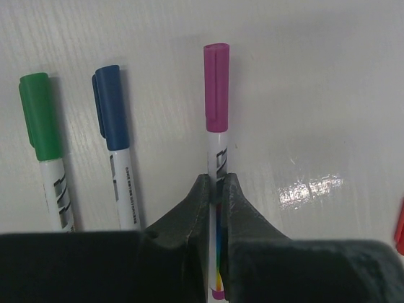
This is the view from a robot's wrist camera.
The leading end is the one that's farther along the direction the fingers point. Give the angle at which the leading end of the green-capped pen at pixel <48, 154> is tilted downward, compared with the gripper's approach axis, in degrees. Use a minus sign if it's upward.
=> -51
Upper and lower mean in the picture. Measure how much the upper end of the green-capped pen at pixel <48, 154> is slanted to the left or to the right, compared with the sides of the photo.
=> Left by 12°.
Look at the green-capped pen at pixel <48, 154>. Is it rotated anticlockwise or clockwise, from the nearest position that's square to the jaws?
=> Anticlockwise.
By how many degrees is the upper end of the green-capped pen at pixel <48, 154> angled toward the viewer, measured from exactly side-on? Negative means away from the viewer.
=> 8
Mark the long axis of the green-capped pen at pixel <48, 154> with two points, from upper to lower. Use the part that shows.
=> <31, 73> and <65, 233>
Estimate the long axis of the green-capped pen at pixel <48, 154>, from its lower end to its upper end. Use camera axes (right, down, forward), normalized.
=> (-0.13, -0.97, -0.20)
